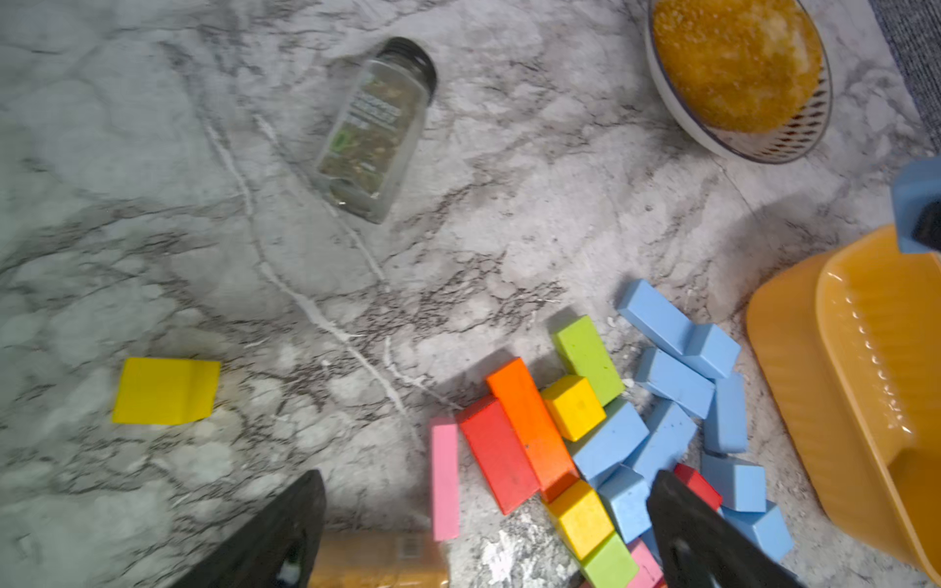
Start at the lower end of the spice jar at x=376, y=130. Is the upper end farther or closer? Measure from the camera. Farther
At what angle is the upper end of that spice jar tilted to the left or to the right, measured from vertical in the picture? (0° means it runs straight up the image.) To the right by 23 deg
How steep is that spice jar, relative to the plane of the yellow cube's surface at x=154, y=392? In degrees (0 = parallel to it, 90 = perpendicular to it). 2 deg
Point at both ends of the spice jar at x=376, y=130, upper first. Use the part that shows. x=413, y=42 and x=343, y=209
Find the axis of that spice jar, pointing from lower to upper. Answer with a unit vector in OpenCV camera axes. (0.33, -0.93, 0.18)
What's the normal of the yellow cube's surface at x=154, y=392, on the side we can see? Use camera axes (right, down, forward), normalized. (0.21, -0.15, -0.97)
